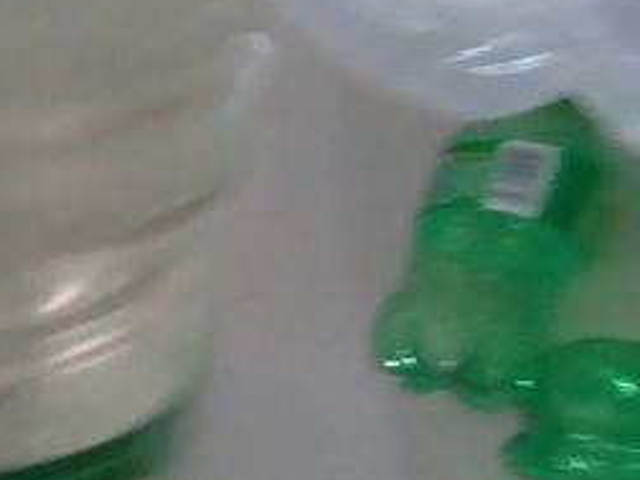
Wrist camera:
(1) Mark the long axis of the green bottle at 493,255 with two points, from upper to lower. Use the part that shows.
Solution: 558,102 and 433,398
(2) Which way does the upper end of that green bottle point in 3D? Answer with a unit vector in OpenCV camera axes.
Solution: [0.33, -0.90, 0.29]
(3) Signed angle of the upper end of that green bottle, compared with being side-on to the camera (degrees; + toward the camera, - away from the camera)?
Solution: -19
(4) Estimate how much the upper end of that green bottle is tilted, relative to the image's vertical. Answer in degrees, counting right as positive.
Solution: 23
